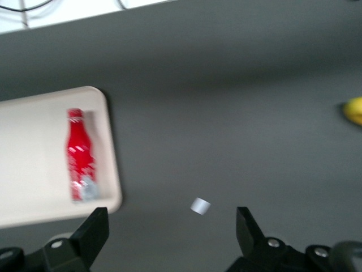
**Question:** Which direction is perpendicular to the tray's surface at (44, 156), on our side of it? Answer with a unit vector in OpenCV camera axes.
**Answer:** x=-0.06, y=-0.03, z=-1.00

